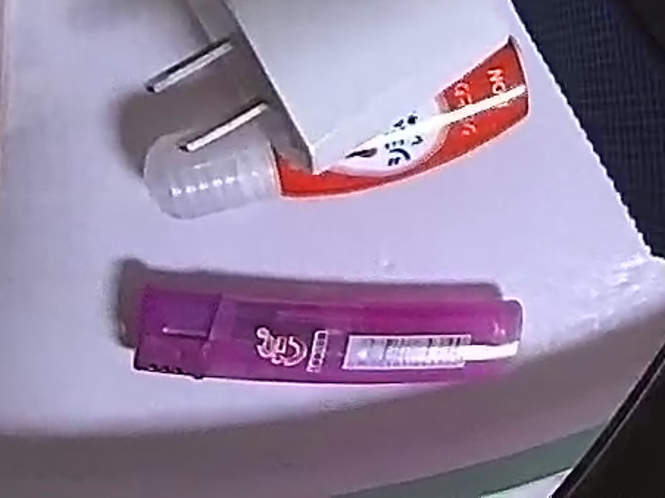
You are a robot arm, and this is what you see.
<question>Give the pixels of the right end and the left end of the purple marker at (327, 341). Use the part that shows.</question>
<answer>(521, 338) and (134, 324)</answer>
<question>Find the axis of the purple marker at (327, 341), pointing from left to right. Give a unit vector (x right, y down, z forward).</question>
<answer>[0.97, 0.09, 0.23]</answer>
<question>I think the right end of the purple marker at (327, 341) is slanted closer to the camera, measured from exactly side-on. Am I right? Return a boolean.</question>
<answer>false</answer>
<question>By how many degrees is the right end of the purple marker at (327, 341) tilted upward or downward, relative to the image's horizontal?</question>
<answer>2° downward</answer>
